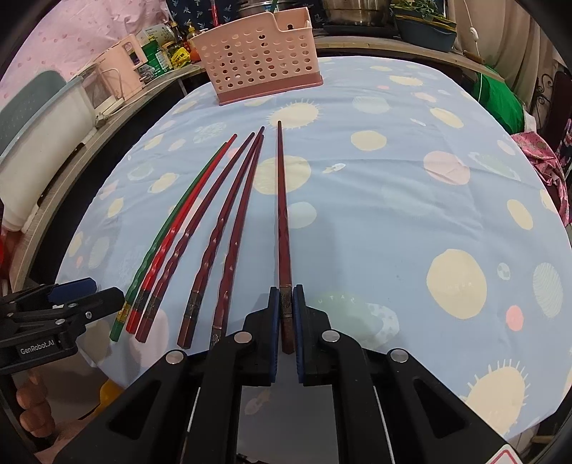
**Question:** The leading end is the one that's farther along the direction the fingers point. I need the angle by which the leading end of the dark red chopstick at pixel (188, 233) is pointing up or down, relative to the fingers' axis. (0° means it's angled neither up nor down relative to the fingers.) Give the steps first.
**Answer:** Ends: upper (253, 132); lower (139, 341)
Axis, lower to upper (right, down, forward): x=0.31, y=-0.83, z=0.47
Fingers: x=0.00, y=-0.22, z=0.98
Result: Up by 48°.

